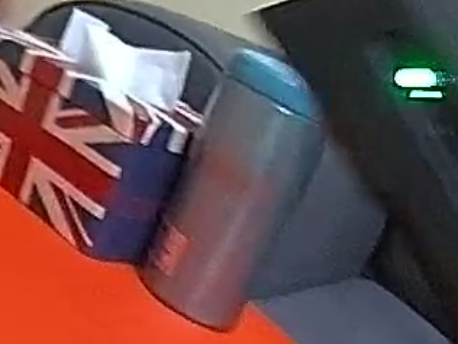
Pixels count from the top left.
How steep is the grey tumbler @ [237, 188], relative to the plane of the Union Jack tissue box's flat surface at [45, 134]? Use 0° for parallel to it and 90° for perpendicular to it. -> 1 deg
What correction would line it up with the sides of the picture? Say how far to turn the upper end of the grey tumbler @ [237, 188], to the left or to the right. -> turn it left by 24 deg
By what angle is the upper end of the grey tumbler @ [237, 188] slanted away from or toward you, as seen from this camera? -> toward by 11 deg
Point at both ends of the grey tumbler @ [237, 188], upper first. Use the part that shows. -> [289, 64] and [179, 312]
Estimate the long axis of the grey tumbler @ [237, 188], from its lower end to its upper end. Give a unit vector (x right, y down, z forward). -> x=0.44, y=-0.88, z=-0.18
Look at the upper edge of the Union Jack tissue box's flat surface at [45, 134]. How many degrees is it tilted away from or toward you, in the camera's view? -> away by 8 deg
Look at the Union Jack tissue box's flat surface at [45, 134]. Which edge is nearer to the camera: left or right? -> right
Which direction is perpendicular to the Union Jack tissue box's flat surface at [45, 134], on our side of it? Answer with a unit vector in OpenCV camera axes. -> x=-0.60, y=-0.12, z=-0.79
